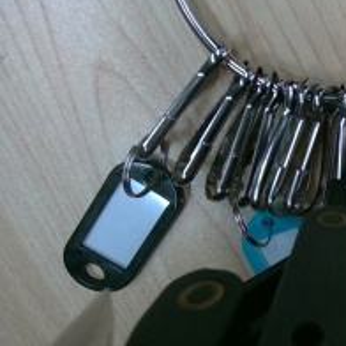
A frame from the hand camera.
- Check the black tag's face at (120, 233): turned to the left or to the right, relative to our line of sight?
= left
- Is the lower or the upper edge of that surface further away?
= the lower edge
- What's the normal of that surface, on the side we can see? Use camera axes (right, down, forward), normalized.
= x=-0.41, y=0.34, z=-0.85
